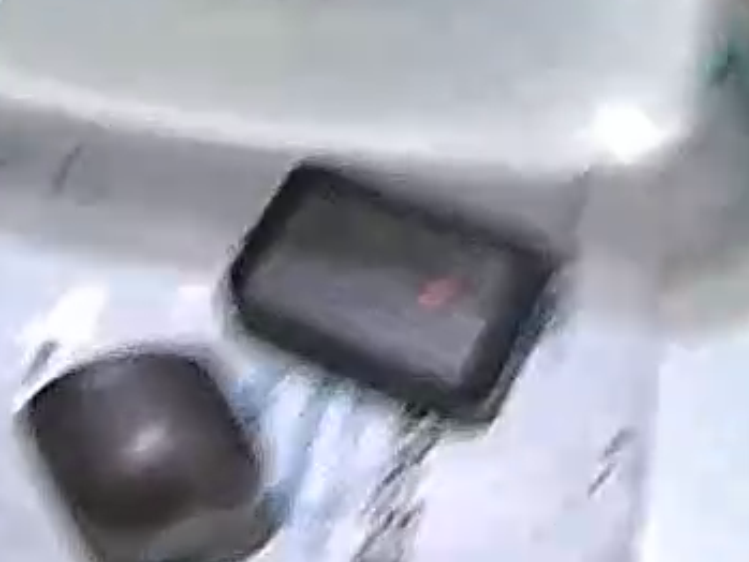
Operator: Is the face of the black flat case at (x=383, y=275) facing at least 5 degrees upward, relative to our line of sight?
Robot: yes
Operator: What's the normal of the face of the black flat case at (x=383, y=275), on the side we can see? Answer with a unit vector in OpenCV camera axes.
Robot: [-0.07, -0.39, -0.92]
